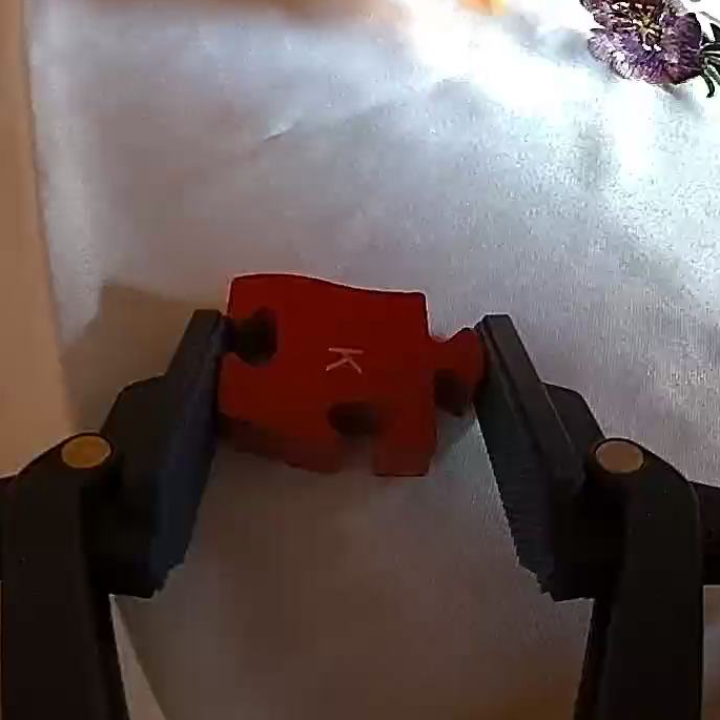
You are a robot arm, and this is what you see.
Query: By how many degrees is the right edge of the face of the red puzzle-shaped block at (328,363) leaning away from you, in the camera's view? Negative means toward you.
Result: 1
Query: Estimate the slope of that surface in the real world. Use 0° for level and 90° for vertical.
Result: 1°
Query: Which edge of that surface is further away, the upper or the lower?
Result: the upper edge
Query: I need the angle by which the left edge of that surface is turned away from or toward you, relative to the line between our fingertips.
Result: 1° toward me
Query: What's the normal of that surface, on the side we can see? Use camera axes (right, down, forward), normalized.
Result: (0.05, -0.44, -0.90)
